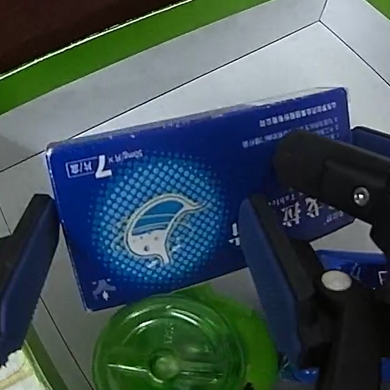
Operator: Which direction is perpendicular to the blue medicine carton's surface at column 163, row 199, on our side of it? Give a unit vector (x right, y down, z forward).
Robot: (0.36, 0.16, -0.92)
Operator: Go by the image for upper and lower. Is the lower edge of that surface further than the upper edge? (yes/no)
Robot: yes
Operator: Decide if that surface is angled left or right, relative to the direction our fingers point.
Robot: right
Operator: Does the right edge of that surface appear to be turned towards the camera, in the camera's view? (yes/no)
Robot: no
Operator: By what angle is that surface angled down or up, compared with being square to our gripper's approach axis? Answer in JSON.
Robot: {"direction": "up", "degrees": 18}
